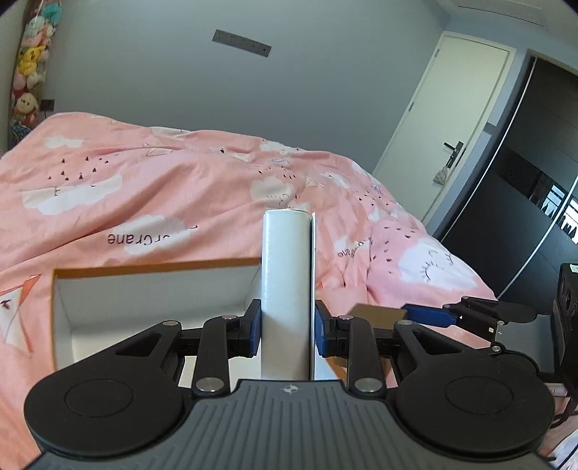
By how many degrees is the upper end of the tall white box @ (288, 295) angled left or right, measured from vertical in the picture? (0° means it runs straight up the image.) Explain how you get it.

Ends: upper (289, 208); lower (288, 381)
Result: 0°

